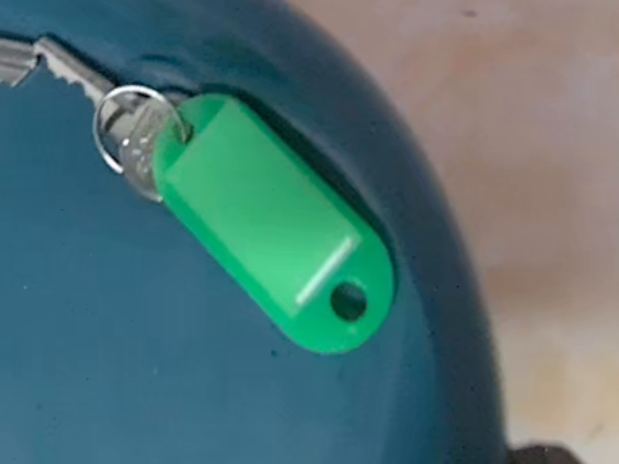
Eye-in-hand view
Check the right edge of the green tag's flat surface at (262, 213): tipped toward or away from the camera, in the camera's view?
Toward the camera.
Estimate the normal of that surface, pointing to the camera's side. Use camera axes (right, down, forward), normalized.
(-0.20, 0.06, -0.98)
